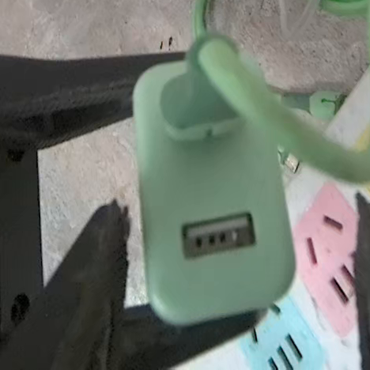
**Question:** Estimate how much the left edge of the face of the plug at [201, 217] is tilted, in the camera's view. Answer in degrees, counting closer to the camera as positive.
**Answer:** 3

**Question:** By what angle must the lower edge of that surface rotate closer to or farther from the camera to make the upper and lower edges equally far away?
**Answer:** Turn it closer to the camera by 5°

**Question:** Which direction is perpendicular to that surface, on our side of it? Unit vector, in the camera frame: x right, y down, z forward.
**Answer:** (0.03, 0.04, -1.00)

